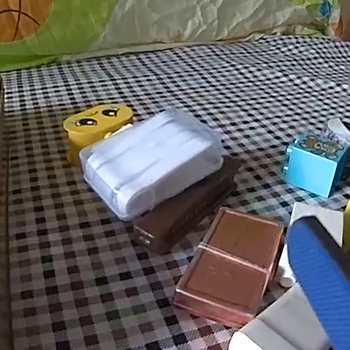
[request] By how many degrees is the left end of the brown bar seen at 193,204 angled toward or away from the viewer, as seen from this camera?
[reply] 42° toward the viewer
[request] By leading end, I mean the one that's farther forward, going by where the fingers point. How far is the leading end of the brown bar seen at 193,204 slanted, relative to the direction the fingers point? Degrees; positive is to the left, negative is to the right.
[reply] -47
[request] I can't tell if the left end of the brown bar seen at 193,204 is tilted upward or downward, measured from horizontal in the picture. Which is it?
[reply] downward
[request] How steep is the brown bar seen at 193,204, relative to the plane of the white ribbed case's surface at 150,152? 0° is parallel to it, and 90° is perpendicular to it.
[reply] 14°
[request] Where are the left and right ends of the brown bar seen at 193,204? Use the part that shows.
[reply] 141,243 and 244,163
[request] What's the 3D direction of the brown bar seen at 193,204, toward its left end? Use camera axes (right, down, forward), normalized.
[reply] [-0.63, 0.42, -0.65]
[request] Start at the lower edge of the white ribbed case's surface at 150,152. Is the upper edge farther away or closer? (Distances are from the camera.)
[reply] farther away
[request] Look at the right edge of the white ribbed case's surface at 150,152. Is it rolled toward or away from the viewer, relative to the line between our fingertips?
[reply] toward the viewer
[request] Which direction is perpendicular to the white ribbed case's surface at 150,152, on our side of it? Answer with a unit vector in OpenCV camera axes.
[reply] [-0.07, -0.67, -0.74]
